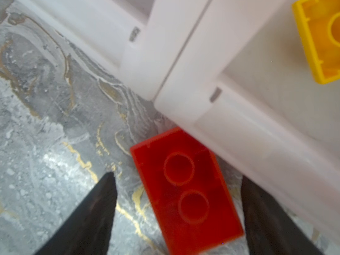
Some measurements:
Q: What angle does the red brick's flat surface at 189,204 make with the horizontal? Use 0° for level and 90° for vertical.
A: 8 degrees
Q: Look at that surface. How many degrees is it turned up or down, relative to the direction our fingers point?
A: 34 degrees up
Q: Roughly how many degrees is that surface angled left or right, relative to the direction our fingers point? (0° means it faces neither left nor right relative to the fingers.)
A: 6 degrees left
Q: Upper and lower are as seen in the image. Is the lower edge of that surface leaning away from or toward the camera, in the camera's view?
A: Away
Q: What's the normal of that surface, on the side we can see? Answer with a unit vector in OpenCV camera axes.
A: (-0.11, 0.14, -0.98)
